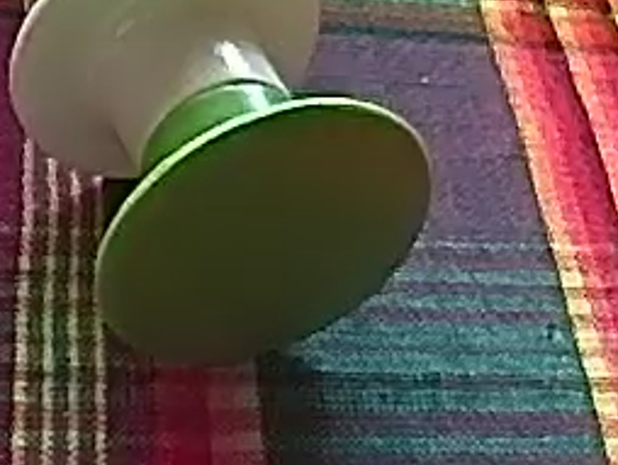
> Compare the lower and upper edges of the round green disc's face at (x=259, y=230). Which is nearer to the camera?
upper
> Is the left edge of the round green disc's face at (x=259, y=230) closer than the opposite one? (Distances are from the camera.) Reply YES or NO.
YES
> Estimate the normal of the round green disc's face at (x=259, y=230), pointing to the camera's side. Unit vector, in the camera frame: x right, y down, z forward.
(0.35, 0.66, -0.67)
